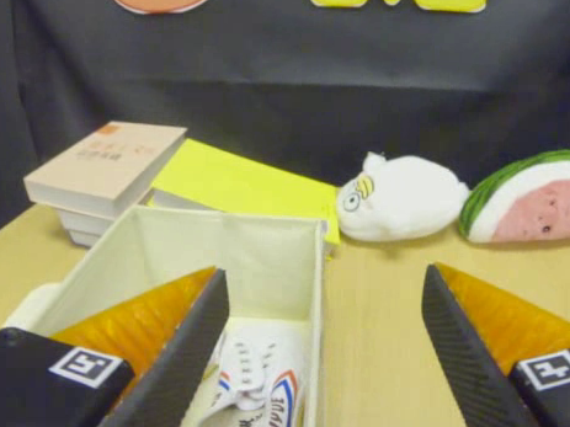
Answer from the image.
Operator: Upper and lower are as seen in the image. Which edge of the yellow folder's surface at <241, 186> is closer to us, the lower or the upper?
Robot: the lower edge
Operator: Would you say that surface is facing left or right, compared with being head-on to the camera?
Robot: right
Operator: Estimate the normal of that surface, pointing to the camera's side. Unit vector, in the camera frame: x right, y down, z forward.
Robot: [0.29, -0.75, -0.59]
